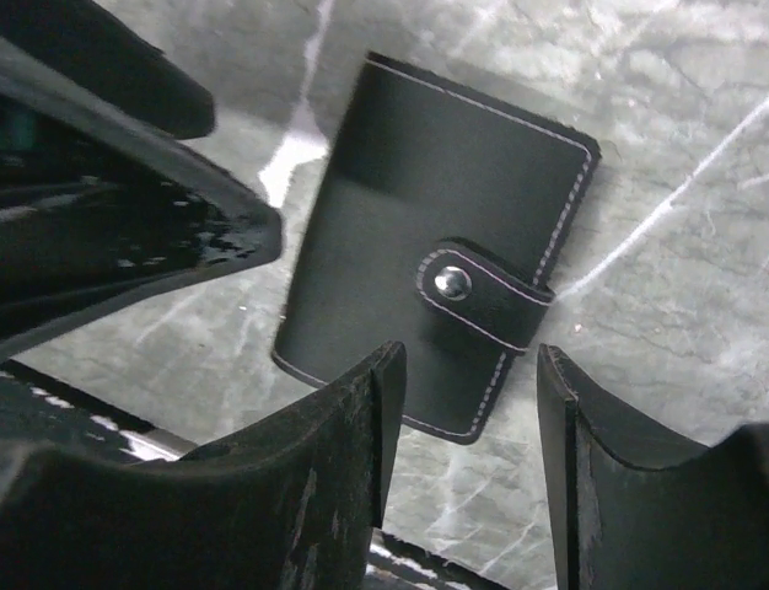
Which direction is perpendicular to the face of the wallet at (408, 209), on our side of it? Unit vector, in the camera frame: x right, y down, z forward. x=-0.34, y=0.23, z=-0.91
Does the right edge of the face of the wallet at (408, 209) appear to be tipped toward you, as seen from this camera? Yes
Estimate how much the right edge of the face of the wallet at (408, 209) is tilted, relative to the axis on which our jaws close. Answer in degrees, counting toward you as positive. 9
